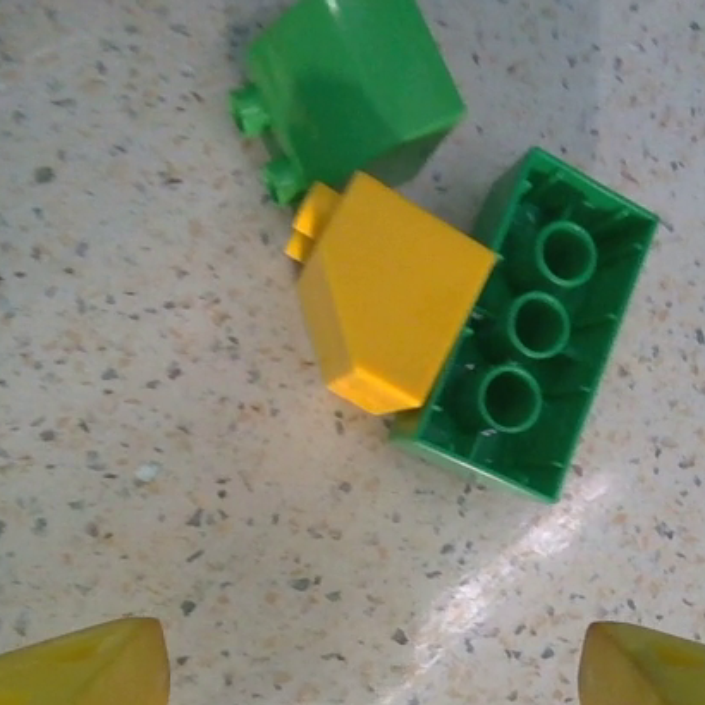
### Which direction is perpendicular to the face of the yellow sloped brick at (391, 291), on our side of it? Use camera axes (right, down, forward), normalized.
[0.17, -0.13, -0.98]

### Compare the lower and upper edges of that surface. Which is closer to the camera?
the lower edge

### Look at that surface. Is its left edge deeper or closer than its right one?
closer

